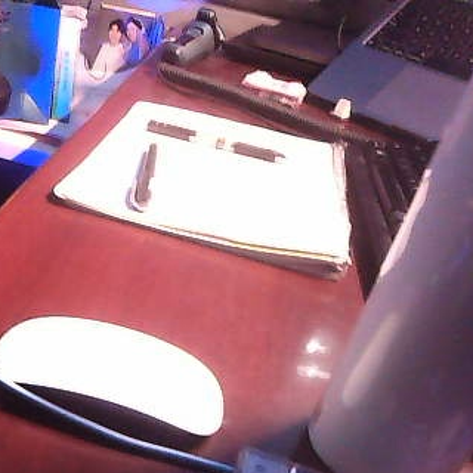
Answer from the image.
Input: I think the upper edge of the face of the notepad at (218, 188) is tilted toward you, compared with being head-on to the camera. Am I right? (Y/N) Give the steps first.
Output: Normal (right, down, forward): x=0.26, y=-0.88, z=-0.40
Result: N
